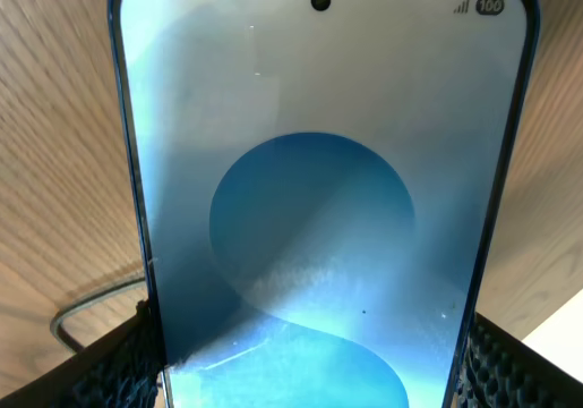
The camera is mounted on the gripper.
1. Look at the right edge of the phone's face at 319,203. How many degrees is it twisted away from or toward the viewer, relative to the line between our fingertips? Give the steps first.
Normal (right, down, forward): [-0.08, 0.34, -0.94]
Line between the fingertips: [1.00, 0.01, -0.05]
Result: toward by 1 degree
